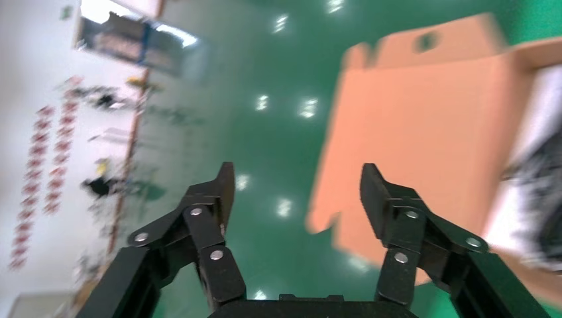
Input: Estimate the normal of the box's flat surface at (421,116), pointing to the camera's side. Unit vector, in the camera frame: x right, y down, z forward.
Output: (-0.78, -0.14, -0.61)
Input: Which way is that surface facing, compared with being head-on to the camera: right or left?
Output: left
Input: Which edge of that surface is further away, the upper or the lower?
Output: upper
